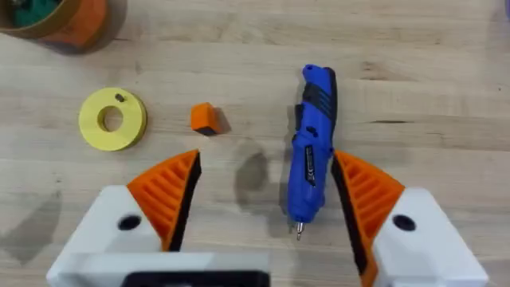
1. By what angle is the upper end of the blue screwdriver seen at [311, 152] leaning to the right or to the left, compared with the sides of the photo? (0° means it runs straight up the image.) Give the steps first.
Ends: upper [325, 65]; lower [298, 239]
Result: 9 degrees to the right
